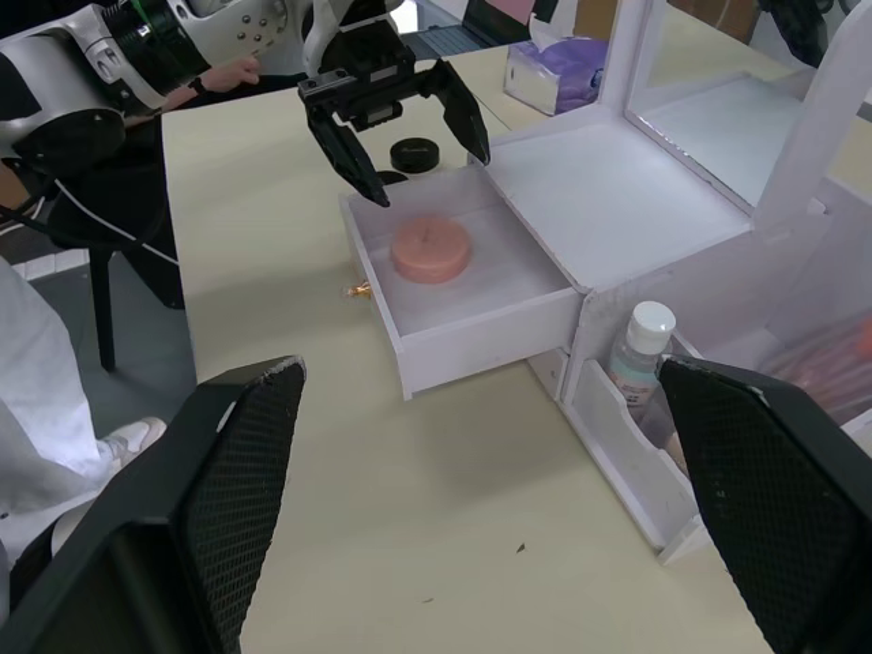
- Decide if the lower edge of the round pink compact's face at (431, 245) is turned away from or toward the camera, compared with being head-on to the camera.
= Toward
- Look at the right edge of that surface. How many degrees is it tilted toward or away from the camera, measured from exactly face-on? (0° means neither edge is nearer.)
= 0°
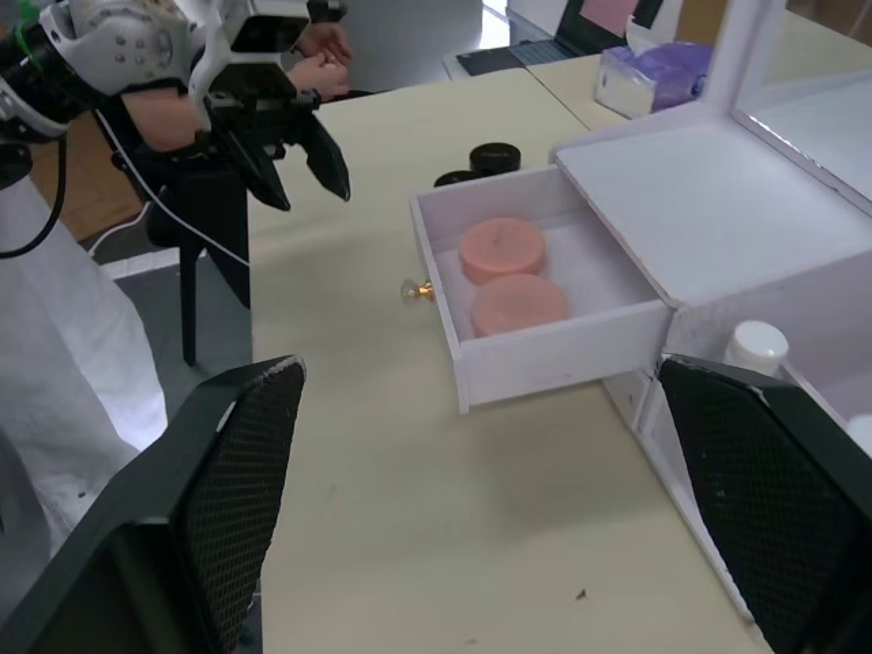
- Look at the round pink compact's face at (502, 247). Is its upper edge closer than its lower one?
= No
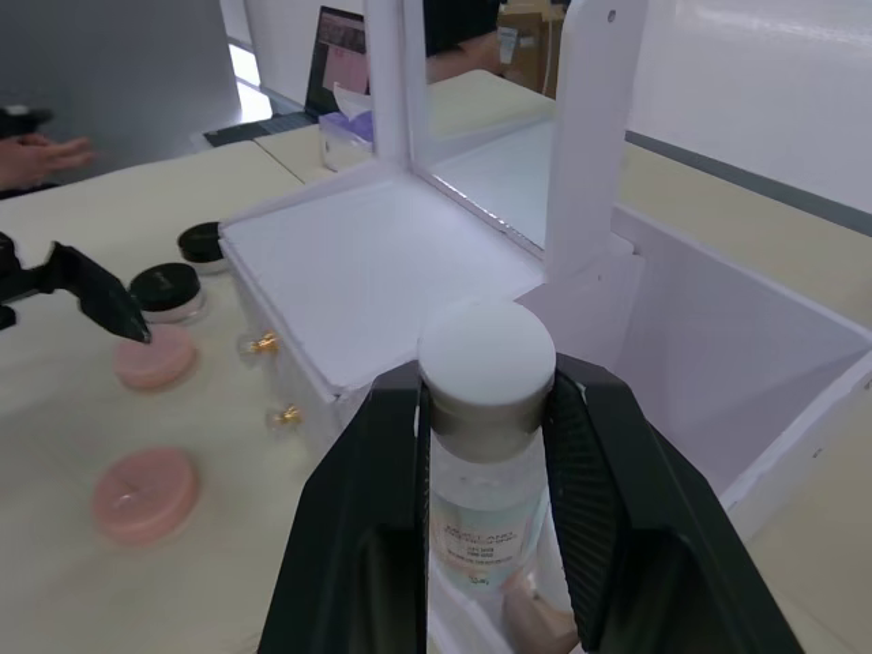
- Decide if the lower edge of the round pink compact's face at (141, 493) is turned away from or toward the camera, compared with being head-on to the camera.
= Toward
